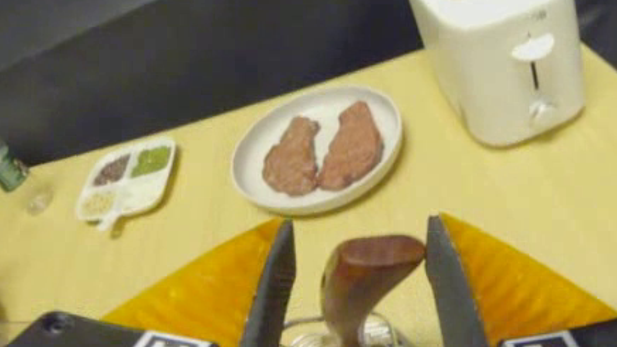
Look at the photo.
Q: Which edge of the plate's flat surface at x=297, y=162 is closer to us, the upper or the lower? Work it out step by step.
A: Normal (right, down, forward): [-0.41, -0.63, -0.67]
Result: the lower edge
